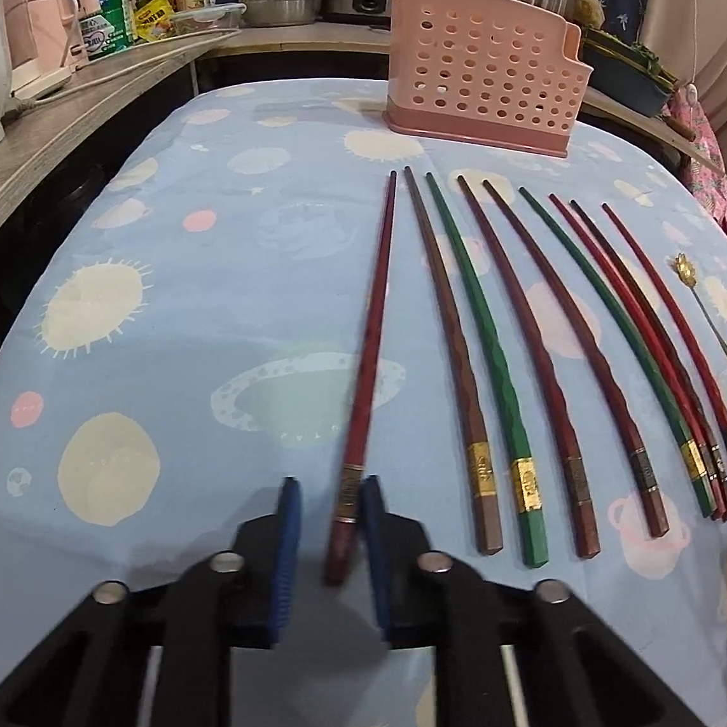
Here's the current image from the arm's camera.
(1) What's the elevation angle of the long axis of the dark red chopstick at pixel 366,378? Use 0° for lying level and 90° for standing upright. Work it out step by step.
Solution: Ends: lower 331,585; upper 393,171
Axis, upper to lower (right, down, forward): (-0.13, 0.82, -0.56)
Up: (0.08, -0.56, -0.83)
Result: 0°
